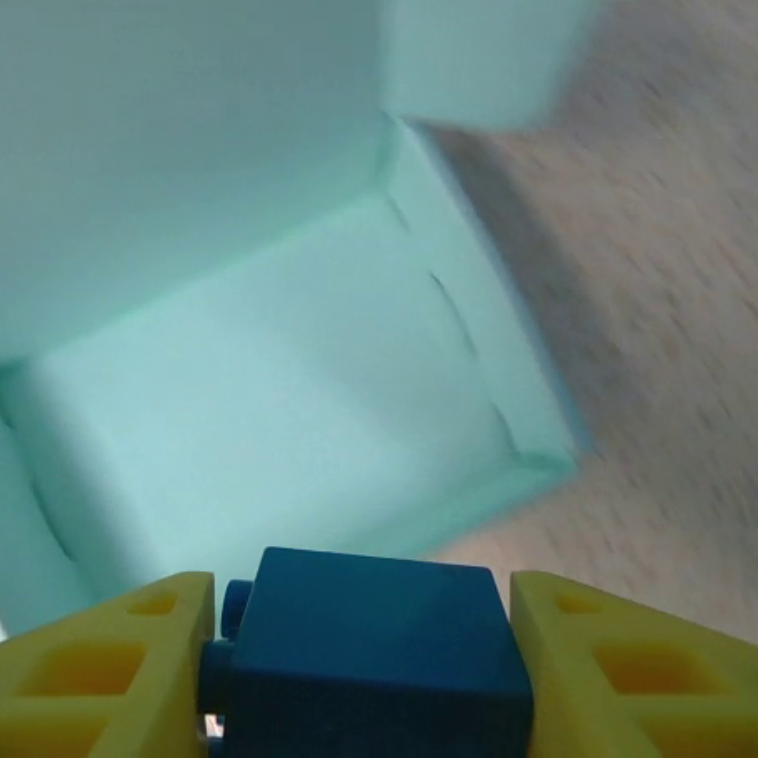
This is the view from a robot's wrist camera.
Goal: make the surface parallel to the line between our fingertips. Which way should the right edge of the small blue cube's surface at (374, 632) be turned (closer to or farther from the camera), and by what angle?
turn it closer to the camera by 6 degrees
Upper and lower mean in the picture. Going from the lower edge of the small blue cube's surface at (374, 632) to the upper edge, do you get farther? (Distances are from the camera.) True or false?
true
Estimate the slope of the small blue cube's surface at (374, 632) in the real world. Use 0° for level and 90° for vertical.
67 degrees
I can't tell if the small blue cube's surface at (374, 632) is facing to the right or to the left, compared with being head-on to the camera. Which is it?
right
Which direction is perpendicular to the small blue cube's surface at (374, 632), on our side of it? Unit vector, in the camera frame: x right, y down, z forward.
x=0.10, y=-0.94, z=-0.32
